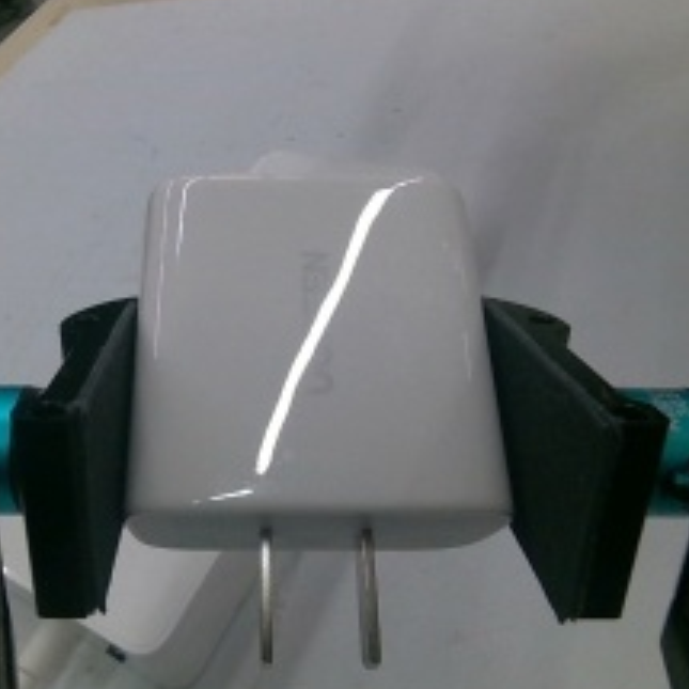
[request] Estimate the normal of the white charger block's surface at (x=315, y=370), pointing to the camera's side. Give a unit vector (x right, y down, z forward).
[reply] x=0.11, y=-0.43, z=-0.90
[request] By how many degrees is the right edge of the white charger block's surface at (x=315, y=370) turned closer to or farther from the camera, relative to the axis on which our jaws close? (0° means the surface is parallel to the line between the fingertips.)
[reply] 1° closer
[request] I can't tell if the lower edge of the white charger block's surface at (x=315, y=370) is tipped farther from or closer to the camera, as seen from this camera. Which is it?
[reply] closer
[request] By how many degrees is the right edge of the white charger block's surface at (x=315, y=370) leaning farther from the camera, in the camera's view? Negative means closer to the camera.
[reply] 5
